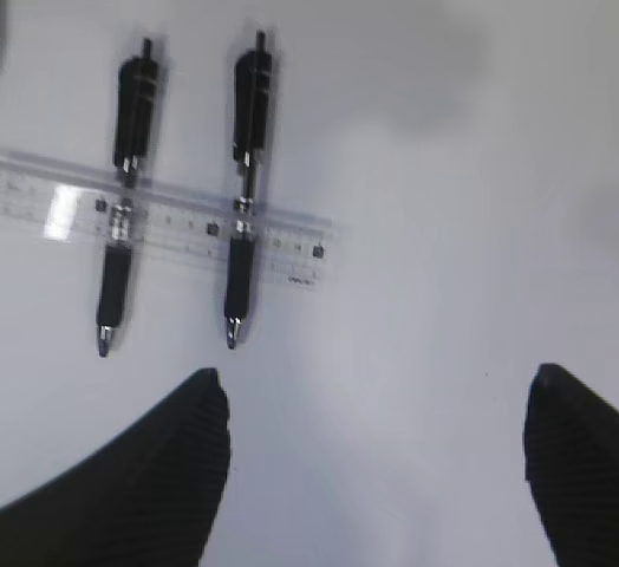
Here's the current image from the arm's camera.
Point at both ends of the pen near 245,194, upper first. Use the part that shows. 257,30 and 233,349
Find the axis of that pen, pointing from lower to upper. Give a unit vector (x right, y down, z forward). (0.09, -0.98, -0.17)
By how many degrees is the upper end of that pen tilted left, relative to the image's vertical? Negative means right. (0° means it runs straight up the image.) -4
